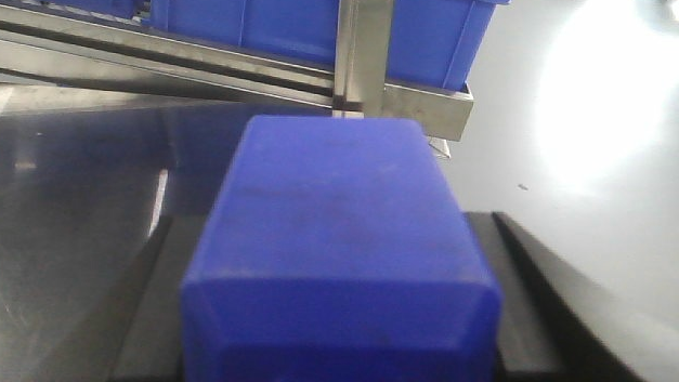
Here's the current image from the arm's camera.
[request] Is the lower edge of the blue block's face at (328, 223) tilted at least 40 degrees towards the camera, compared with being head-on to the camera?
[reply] yes
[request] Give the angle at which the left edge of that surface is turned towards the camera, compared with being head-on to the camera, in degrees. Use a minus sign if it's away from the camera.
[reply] 0
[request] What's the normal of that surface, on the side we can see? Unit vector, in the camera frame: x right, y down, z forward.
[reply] x=0.01, y=-0.85, z=-0.52
